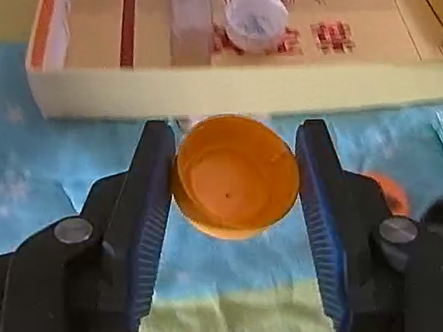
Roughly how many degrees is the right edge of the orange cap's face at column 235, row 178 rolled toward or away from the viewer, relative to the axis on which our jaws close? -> Away by 9 deg.
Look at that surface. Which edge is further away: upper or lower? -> Upper.
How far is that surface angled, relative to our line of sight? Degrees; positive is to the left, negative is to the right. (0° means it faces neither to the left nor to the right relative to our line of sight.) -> -11
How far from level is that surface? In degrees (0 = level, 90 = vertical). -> 11 deg.
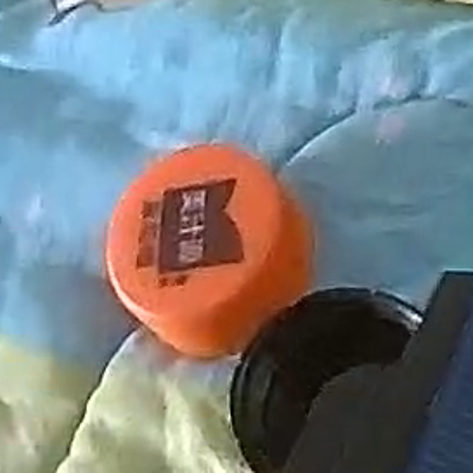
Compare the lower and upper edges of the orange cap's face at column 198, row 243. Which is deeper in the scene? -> Upper.
